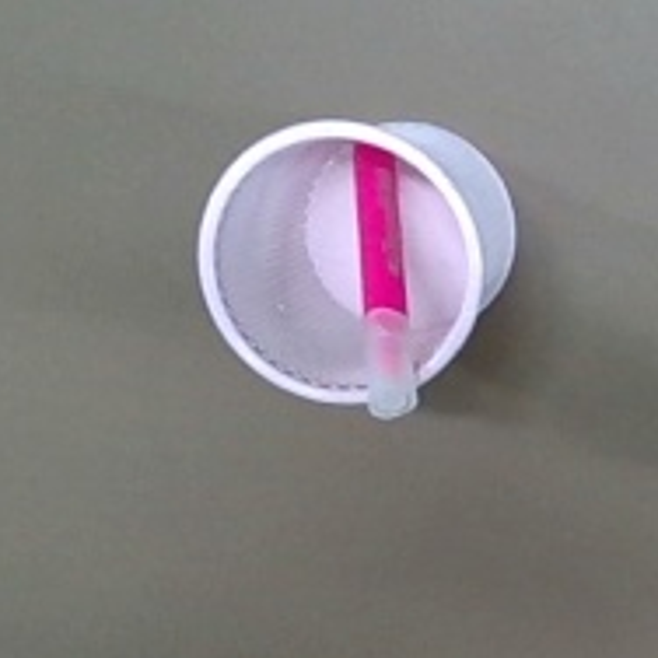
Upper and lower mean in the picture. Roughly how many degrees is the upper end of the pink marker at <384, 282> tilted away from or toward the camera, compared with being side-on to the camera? Away from the camera by 45°
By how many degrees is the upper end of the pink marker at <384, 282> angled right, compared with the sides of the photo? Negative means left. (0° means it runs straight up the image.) -4
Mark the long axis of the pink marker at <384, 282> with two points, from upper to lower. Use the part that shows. <374, 144> and <393, 417>
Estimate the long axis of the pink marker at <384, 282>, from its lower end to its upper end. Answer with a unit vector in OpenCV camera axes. x=-0.02, y=-0.74, z=0.68
